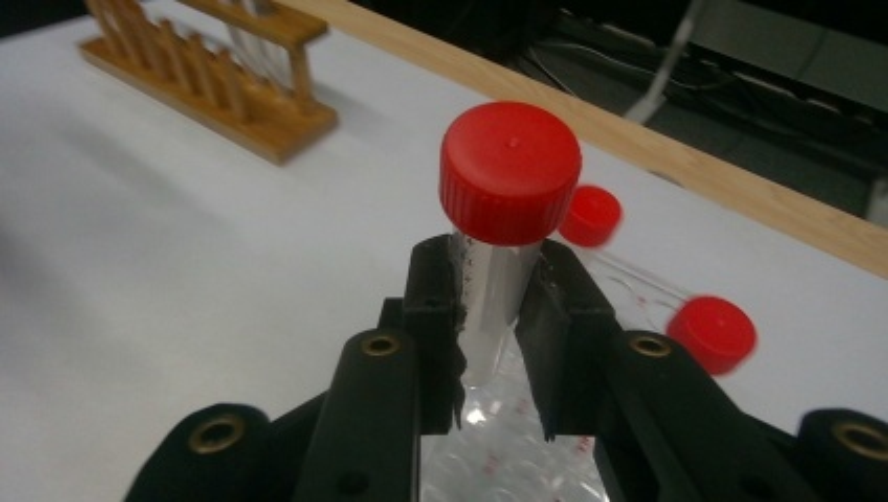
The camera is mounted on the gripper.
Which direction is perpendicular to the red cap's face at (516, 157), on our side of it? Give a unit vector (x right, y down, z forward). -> [0.01, -0.50, -0.87]
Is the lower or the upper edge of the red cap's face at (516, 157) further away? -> upper
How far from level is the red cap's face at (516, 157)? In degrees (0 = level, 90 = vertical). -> 11°
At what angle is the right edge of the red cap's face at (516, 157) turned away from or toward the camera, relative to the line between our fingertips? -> 0°
